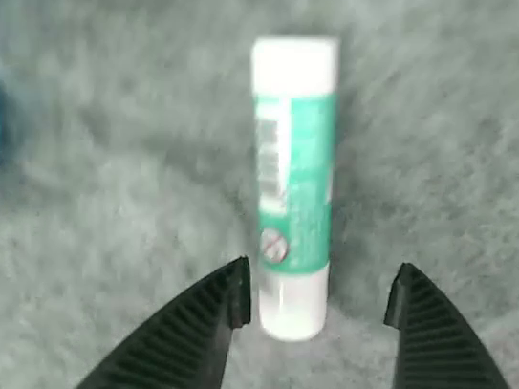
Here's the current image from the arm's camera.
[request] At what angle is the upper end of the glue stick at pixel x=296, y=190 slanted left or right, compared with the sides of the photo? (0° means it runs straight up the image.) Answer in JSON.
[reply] {"direction": "none", "degrees": 0}
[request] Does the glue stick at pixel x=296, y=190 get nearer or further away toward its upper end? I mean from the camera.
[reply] Nearer
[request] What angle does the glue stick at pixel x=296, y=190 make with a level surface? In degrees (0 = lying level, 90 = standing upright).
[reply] 4 degrees
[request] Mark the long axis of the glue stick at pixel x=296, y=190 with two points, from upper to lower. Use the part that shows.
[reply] x=296, y=36 and x=296, y=340
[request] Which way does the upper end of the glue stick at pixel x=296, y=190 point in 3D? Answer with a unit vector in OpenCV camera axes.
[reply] (-0.03, -0.92, -0.40)
